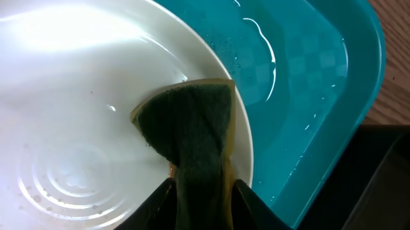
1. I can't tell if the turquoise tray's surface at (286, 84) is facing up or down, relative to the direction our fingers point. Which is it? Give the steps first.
Normal (right, down, forward): (0.22, 0.13, -0.97)
Fingers: (0.00, -0.42, 0.91)
Result: up
